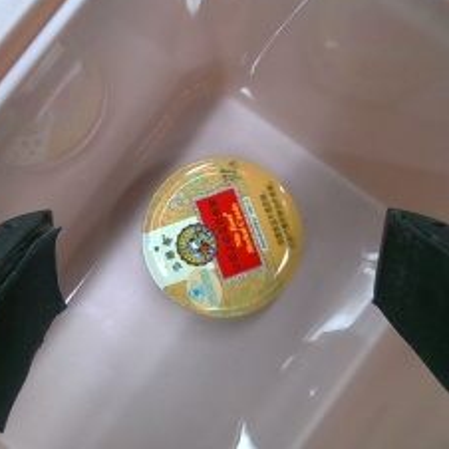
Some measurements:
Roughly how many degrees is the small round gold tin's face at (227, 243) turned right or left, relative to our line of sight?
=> right by 7°
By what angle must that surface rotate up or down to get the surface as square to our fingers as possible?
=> turn it down by 21°
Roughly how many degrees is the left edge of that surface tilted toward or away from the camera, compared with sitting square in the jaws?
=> away from the camera by 1°
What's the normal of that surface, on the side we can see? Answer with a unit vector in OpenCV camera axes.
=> [0.11, -0.03, -0.99]
